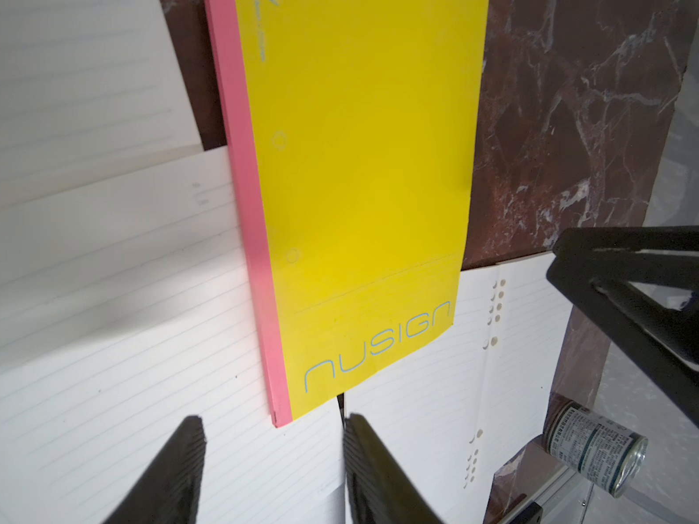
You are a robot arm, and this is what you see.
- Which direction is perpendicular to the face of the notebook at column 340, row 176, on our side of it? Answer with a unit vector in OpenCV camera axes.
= (0.64, 0.22, -0.73)
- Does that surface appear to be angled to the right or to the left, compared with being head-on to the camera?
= Right
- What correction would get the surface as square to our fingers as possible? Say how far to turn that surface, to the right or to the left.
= Turn it 27 degrees left
